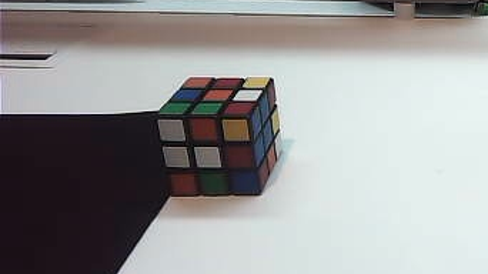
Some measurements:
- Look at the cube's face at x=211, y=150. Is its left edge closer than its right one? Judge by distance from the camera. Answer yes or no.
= No
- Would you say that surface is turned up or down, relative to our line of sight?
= Down
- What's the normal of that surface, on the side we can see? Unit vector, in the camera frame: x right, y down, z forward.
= [-0.26, 0.50, -0.83]
